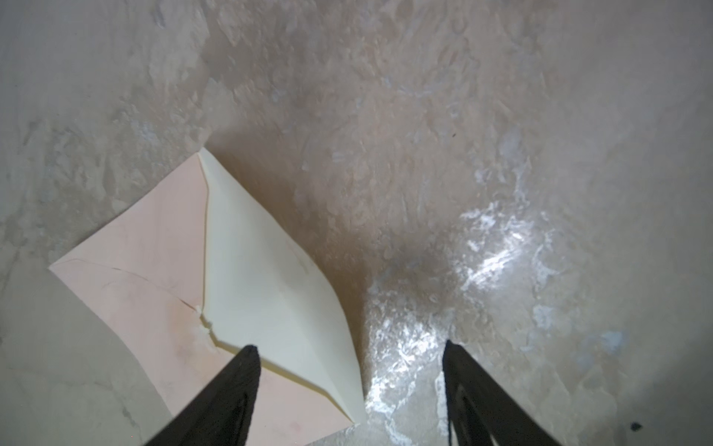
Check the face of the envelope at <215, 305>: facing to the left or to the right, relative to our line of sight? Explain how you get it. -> Normal (right, down, forward): (-0.18, 0.14, -0.97)
Result: To the left.
